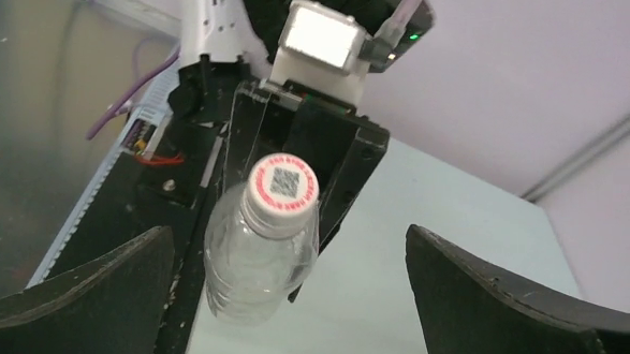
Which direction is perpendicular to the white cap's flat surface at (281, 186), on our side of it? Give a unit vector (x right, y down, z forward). (0.20, -0.53, -0.82)
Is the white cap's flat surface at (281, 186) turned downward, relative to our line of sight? Nope
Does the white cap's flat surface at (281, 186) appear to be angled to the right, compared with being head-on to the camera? Yep
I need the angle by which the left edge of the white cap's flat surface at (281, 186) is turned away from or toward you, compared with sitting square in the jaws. 9° toward
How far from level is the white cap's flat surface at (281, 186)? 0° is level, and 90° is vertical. 19°
